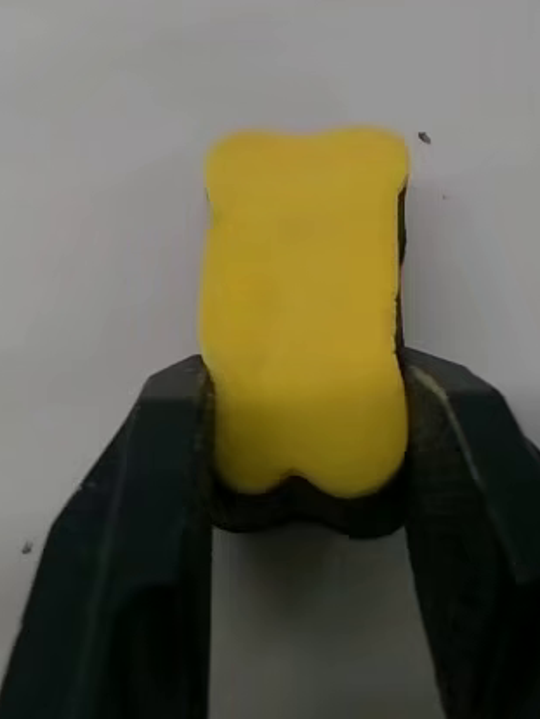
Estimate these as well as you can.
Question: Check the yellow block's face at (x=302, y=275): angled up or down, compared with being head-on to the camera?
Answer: Up

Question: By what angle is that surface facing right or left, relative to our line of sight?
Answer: Left by 2°

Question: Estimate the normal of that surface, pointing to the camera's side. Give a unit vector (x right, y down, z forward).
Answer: x=-0.06, y=-0.48, z=-0.88

